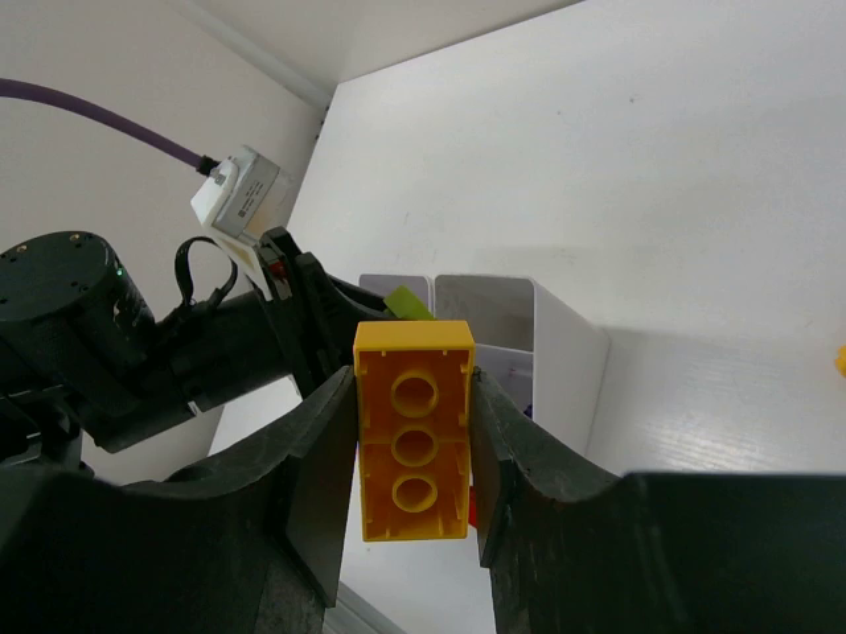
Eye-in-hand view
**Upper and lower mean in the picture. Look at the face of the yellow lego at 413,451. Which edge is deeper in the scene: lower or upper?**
lower

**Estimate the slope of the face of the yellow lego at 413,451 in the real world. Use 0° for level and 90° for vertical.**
57 degrees

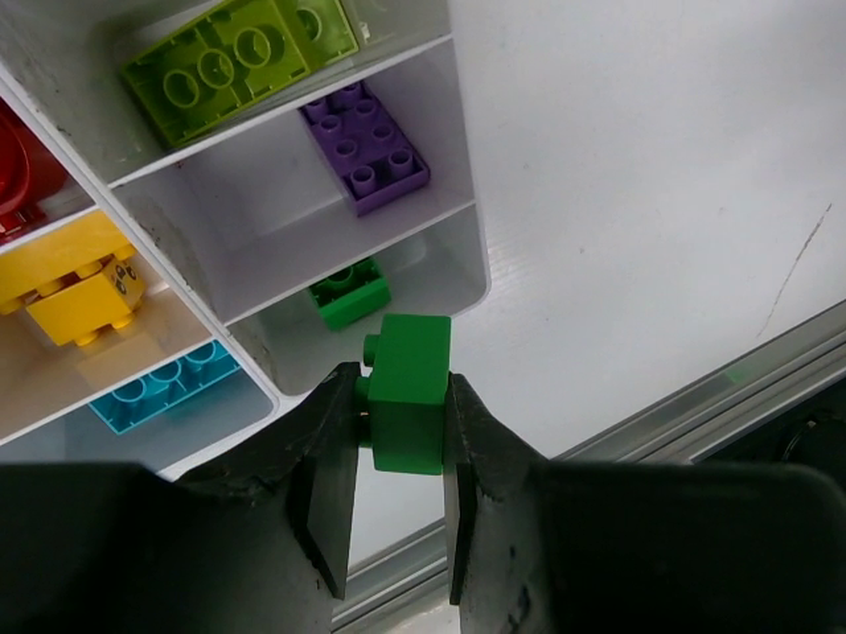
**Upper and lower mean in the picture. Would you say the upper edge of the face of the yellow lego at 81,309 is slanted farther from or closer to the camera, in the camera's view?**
closer

